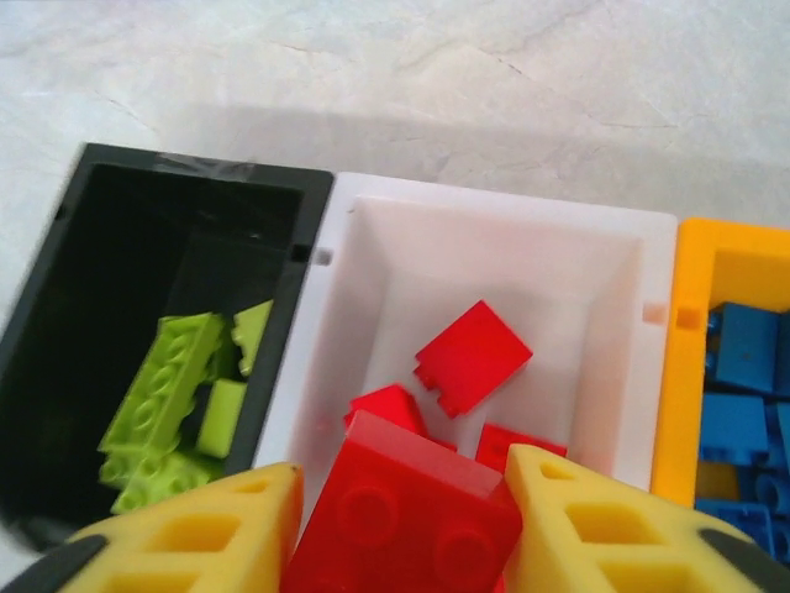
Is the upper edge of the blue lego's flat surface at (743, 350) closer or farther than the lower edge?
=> farther
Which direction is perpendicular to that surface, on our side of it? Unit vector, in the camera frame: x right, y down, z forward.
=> (-0.25, -0.26, -0.93)
